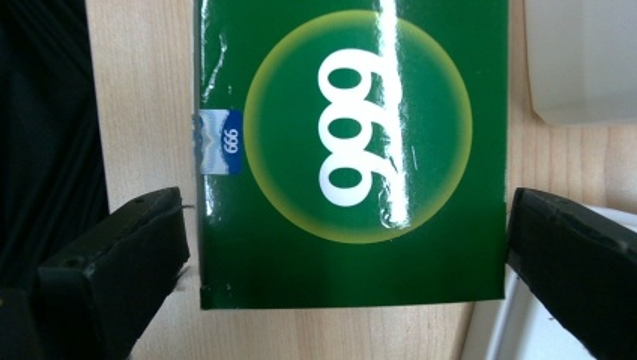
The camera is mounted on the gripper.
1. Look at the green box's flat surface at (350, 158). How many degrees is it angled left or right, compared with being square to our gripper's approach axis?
right by 2 degrees
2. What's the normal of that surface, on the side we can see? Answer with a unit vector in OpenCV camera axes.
x=0.04, y=0.05, z=-1.00
